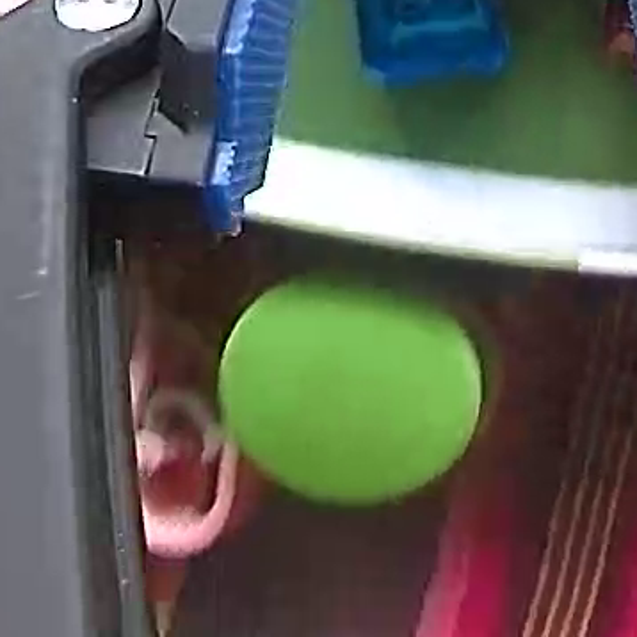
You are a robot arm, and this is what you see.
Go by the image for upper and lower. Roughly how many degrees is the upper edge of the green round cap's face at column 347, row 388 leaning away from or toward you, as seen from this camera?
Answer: toward by 5°
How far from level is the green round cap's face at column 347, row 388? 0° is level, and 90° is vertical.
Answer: 1°
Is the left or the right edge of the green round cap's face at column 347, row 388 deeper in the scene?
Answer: left
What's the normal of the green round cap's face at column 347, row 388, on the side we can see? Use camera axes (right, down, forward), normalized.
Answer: x=-0.26, y=0.02, z=-0.97
